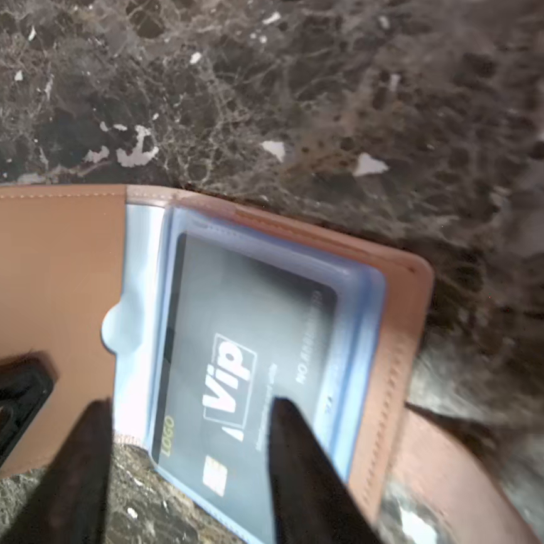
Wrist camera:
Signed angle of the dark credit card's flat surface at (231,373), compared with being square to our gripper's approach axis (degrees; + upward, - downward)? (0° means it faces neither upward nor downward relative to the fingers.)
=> 19
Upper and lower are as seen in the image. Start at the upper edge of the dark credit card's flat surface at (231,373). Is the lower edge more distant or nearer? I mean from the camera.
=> more distant
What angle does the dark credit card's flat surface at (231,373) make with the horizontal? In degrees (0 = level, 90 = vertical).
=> 1 degree
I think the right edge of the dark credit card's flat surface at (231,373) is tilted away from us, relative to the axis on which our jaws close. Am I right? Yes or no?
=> no
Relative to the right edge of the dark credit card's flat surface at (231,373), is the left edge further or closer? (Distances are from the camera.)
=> further
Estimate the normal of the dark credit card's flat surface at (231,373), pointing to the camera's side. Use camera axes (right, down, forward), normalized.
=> x=-0.37, y=0.28, z=-0.89
